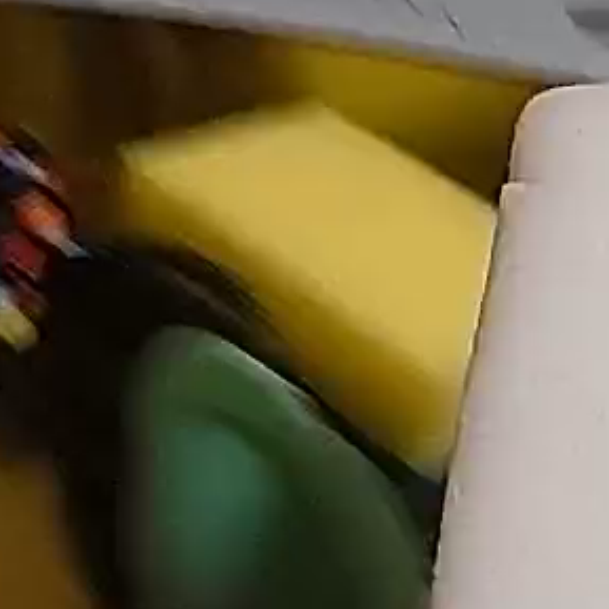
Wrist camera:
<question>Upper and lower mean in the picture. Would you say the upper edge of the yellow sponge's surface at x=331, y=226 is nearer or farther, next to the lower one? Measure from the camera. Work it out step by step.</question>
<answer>Normal (right, down, forward): [0.15, -0.80, -0.58]
Result: farther</answer>
